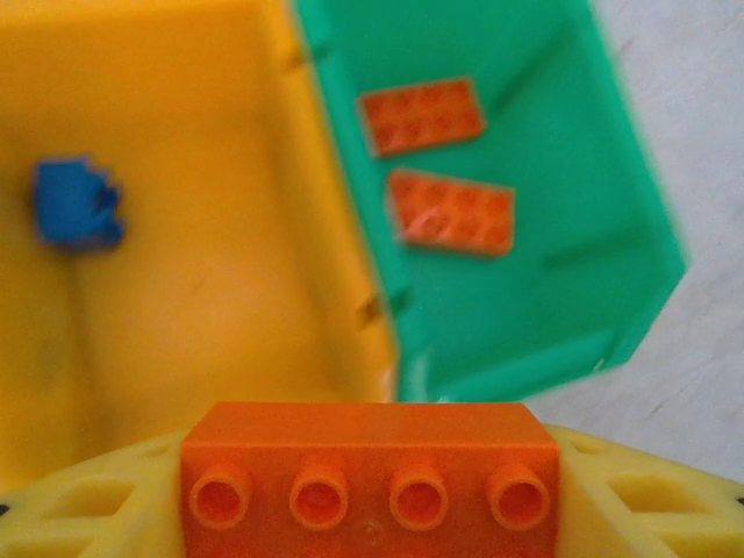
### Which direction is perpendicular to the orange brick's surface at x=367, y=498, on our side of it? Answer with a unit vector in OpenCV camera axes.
(0.03, 0.10, -1.00)

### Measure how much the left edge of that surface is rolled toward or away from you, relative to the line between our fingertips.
1° toward

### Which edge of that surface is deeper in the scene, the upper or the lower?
lower

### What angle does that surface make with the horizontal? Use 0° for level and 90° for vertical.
18°

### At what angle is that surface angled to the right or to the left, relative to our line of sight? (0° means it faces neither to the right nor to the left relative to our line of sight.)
1° right

